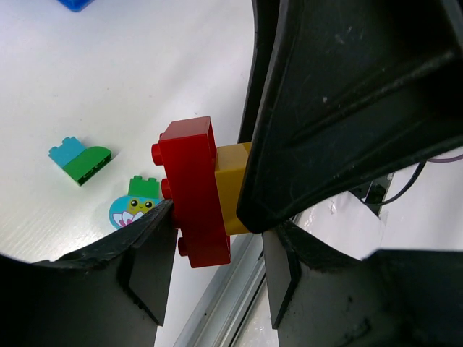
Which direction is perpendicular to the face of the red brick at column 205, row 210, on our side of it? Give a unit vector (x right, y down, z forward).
[-0.03, 0.46, -0.89]

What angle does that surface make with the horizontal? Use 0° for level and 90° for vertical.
46 deg

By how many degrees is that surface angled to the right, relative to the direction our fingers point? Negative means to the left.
-1

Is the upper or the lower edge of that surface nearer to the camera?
upper

